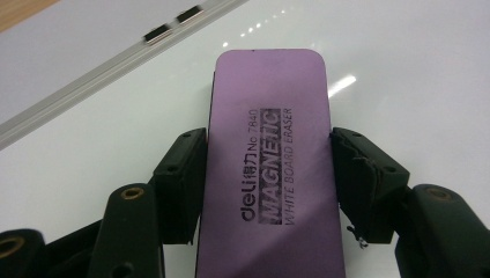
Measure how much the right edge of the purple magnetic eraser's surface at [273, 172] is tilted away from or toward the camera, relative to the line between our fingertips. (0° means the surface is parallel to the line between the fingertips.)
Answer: 3 deg toward.
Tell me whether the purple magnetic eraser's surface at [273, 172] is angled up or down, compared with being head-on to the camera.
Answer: Up.
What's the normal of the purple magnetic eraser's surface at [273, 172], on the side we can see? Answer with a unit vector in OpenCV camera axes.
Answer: x=-0.05, y=-0.38, z=-0.93
